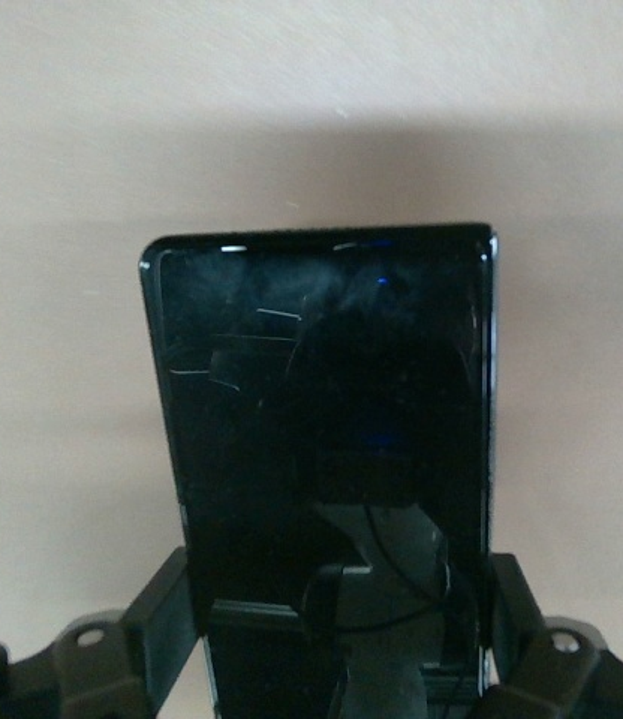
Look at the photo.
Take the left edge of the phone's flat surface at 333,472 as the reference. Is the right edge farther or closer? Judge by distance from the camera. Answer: closer
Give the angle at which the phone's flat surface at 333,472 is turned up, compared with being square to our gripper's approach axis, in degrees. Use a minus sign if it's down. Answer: -10
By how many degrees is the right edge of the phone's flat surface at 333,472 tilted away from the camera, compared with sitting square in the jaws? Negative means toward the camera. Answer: -4
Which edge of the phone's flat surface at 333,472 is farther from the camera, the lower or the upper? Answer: lower
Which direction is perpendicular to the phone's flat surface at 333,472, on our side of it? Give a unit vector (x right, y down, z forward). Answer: (-0.18, 0.28, -0.94)
